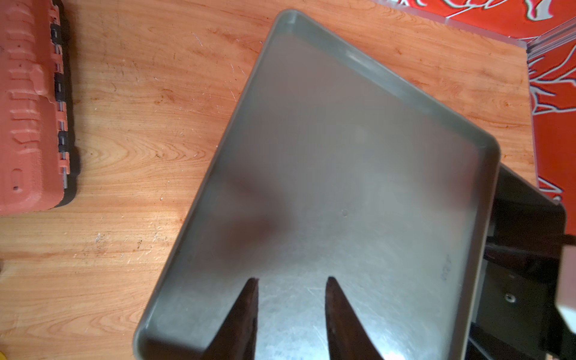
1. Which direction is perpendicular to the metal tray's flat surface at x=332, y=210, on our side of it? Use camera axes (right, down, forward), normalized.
x=0.22, y=-0.07, z=-0.97
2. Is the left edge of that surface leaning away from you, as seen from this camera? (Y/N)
N
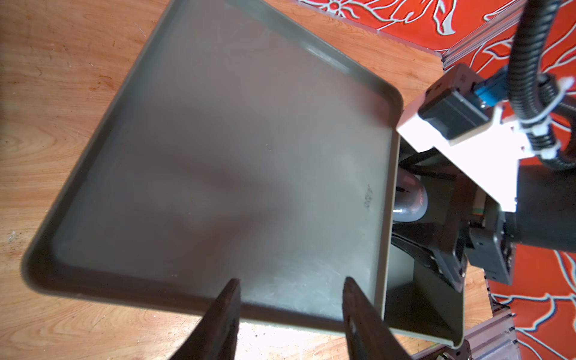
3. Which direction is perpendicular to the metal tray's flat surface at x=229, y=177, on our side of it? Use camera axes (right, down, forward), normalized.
x=0.35, y=-0.15, z=-0.92
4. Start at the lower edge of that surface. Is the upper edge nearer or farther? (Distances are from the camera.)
Farther
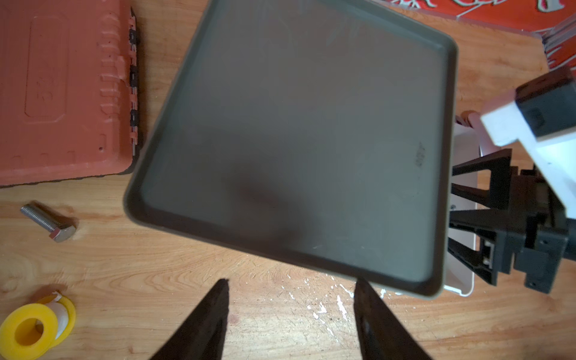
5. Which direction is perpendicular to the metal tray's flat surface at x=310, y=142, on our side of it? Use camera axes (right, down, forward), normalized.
x=0.17, y=-0.17, z=-0.97
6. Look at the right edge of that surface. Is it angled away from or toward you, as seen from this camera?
Away from me
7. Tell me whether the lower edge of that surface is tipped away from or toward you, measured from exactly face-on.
Toward me
